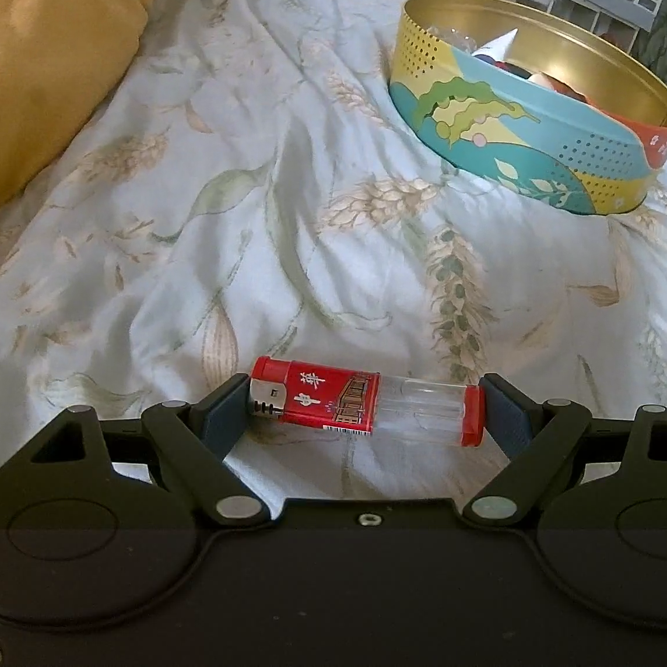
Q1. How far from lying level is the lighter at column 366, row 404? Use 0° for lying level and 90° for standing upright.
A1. 13°

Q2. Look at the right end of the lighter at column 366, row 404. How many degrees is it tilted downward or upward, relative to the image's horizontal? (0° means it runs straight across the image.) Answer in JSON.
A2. {"direction": "down", "degrees": 7}

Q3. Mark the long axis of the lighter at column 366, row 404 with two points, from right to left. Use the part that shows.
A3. column 485, row 415 and column 249, row 386

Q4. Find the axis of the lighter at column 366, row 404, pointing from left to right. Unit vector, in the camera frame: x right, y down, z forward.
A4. [0.98, 0.12, -0.17]

